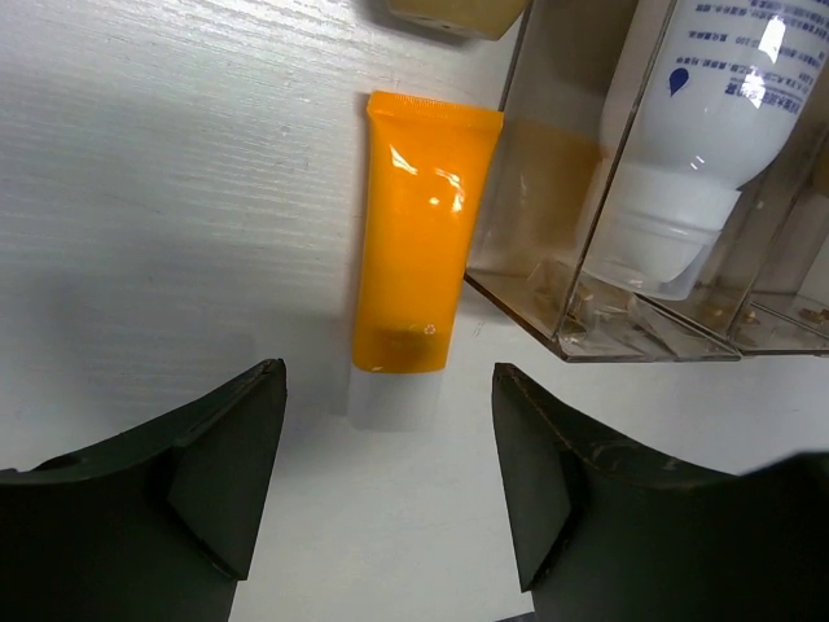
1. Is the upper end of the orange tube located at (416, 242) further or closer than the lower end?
closer
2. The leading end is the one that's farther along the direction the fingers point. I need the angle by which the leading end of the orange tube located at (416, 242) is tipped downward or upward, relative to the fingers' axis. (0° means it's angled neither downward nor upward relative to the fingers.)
56 degrees upward
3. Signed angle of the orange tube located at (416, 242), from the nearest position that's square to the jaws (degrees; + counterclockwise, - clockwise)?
-10
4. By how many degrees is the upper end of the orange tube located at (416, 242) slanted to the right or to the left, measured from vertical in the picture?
9 degrees to the right
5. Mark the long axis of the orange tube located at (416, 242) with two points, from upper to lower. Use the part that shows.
(438, 100) and (396, 375)
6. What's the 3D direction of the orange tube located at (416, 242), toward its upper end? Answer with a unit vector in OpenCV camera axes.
x=0.15, y=-0.95, z=-0.27
